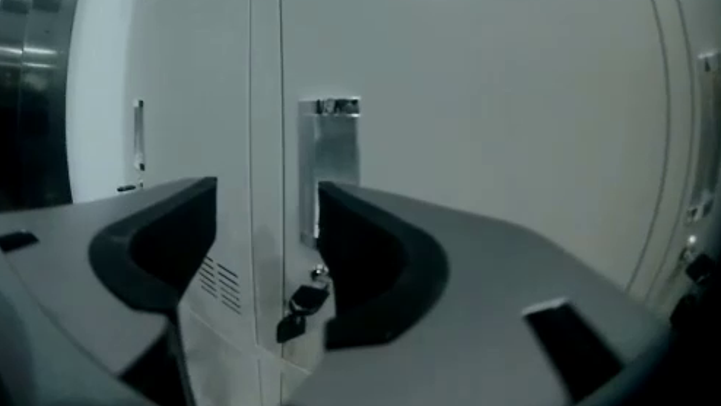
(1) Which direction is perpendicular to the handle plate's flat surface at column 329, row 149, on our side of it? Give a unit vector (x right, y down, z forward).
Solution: [-0.25, 0.40, -0.88]
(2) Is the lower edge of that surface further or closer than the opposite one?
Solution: further
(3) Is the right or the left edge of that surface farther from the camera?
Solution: left
